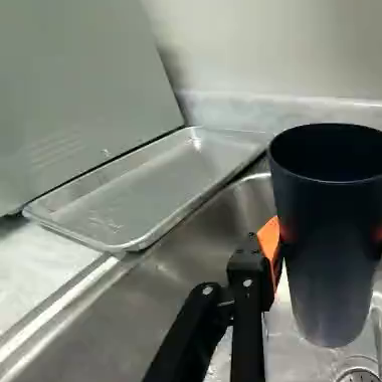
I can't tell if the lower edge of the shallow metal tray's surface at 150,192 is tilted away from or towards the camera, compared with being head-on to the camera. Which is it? Towards.
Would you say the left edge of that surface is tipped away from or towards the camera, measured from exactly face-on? Away.
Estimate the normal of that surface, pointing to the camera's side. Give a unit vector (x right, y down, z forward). x=-0.31, y=-0.82, z=-0.48
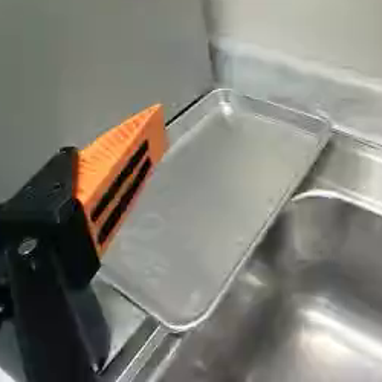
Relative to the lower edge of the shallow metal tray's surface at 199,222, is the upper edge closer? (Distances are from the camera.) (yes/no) No.
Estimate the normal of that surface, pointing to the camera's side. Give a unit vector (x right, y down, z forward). x=-0.19, y=-0.67, z=-0.72
